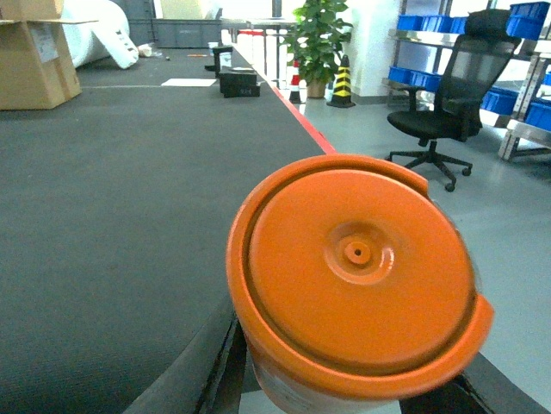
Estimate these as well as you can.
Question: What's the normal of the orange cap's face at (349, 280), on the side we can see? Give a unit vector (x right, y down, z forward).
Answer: (-0.01, -0.21, -0.98)

